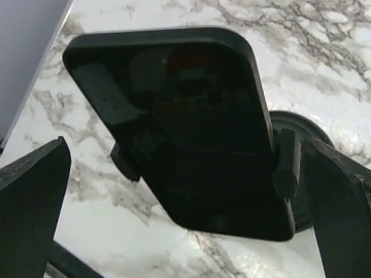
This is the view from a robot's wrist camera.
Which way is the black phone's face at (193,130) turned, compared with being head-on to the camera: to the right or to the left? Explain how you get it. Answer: Normal (right, down, forward): [-0.26, 0.79, -0.55]
Result: Left.
